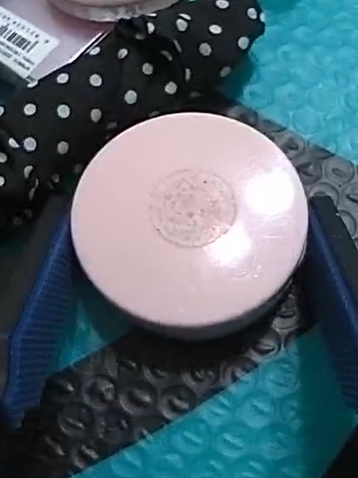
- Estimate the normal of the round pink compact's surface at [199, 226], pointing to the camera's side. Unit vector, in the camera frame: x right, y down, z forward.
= [-0.06, -0.29, -0.95]
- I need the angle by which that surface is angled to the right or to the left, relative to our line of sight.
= 1 degree left.
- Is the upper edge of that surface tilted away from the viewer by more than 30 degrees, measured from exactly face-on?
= No.
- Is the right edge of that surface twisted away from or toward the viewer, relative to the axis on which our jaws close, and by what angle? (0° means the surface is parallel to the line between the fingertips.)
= 2 degrees toward.
